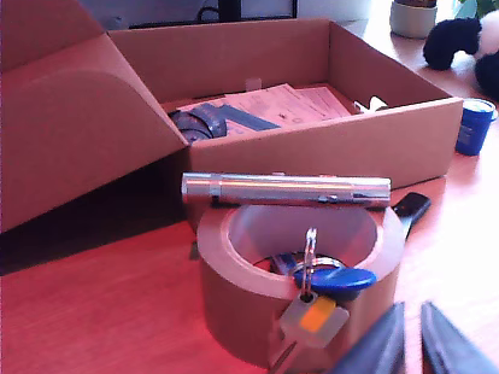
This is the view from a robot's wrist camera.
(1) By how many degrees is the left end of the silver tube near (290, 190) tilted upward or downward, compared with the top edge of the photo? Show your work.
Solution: Ends: left (181, 188); right (390, 192)
Result: 1 deg up
